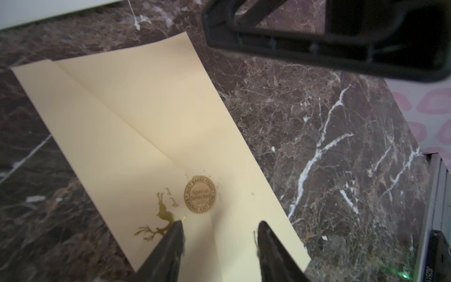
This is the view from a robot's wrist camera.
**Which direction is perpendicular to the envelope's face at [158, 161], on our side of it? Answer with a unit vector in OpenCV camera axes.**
[0.46, -0.22, -0.86]

